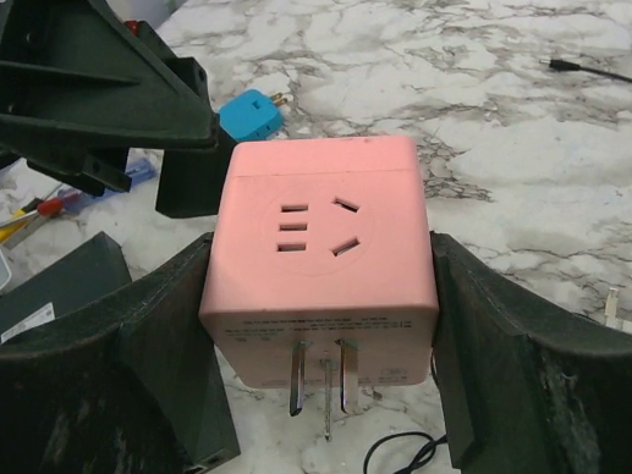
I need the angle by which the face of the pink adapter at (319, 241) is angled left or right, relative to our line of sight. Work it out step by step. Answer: Normal (right, down, forward): [-0.11, -0.56, -0.82]
Result: 7° left
